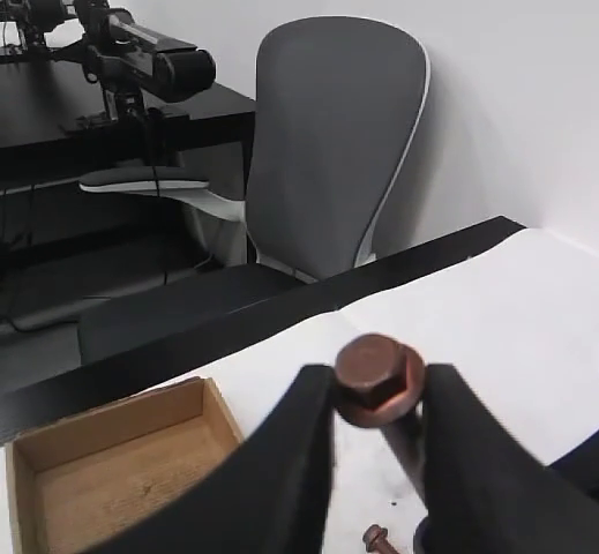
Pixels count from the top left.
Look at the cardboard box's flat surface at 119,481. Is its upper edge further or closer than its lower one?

Further

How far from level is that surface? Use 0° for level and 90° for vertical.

1°

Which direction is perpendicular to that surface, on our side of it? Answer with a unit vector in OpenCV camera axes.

[-0.02, -0.84, -0.54]

